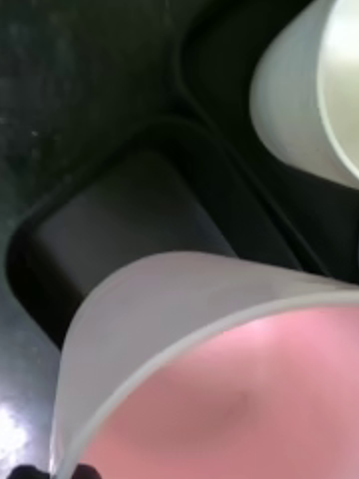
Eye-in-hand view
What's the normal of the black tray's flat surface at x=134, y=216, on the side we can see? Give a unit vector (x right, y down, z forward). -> x=0.27, y=0.05, z=-0.96
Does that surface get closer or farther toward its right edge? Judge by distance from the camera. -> Farther
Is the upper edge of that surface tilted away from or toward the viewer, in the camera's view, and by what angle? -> 1° toward
